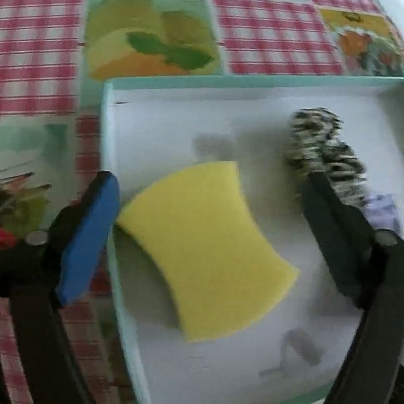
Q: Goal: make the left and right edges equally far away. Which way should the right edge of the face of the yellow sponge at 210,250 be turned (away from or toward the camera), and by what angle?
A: Turn it 13 degrees toward the camera.
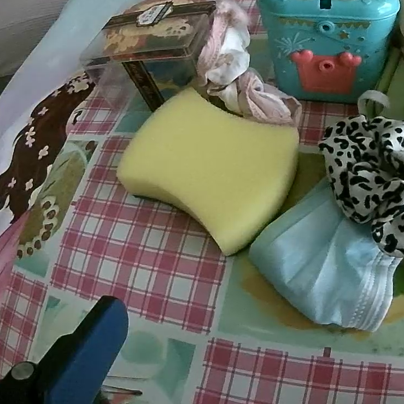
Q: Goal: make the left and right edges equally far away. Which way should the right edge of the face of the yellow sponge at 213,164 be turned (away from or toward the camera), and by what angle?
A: Turn it 16 degrees away from the camera.
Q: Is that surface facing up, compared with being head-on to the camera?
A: Yes.
